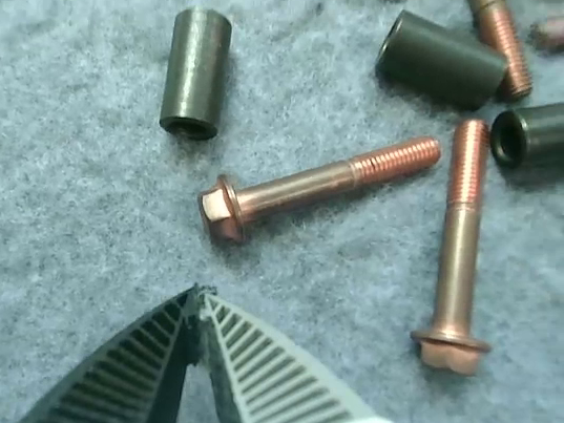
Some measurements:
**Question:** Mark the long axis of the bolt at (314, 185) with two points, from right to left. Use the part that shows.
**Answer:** (440, 148) and (202, 219)

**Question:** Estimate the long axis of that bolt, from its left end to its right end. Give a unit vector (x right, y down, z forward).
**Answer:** (0.92, -0.28, 0.29)

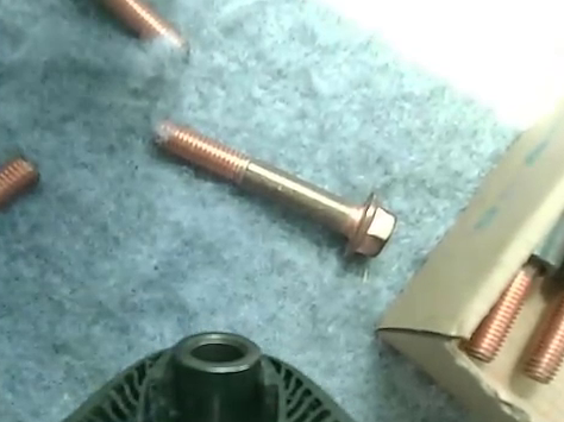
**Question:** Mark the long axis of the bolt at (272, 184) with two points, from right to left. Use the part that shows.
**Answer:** (389, 237) and (154, 129)

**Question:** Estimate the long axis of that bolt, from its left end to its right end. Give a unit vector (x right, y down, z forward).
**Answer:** (0.91, 0.42, -0.02)

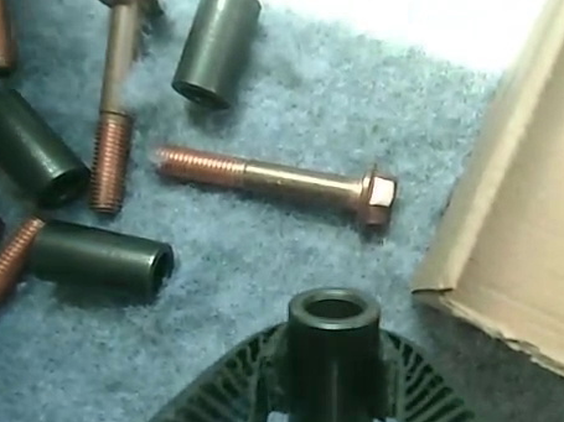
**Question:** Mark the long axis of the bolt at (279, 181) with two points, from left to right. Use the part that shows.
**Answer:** (154, 159) and (394, 202)

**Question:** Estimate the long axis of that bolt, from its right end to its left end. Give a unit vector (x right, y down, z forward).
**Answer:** (-0.96, -0.17, 0.24)

